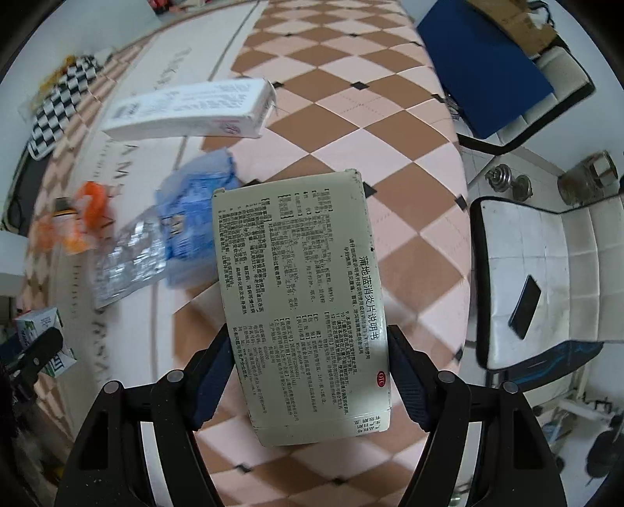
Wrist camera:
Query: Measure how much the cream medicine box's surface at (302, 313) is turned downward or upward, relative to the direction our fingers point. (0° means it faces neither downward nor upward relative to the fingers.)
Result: 18 degrees up
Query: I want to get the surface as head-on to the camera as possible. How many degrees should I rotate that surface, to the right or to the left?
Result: Turn it 2 degrees right
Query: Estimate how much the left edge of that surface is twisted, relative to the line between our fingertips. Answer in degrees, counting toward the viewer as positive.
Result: -1
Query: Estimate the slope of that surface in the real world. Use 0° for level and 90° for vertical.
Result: 6 degrees
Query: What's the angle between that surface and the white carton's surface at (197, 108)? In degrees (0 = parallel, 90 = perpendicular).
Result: 5 degrees
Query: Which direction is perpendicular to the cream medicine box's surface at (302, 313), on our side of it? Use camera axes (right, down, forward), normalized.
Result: x=0.00, y=-0.09, z=-1.00
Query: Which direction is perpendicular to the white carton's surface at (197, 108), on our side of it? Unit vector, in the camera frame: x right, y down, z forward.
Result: x=-0.06, y=-0.15, z=-0.99
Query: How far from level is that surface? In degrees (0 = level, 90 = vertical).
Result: 1 degree
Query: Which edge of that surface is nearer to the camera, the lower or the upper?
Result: Lower
